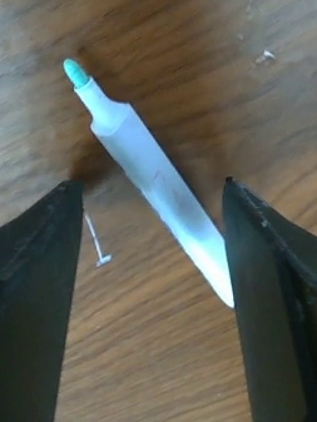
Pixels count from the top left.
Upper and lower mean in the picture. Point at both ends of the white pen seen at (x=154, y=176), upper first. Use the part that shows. (x=67, y=59) and (x=244, y=296)
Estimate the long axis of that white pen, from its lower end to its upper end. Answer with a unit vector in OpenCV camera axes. (-0.50, -0.63, -0.60)
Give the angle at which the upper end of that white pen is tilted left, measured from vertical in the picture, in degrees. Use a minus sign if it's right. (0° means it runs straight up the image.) 37
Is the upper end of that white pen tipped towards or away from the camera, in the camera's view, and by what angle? 37 degrees towards the camera
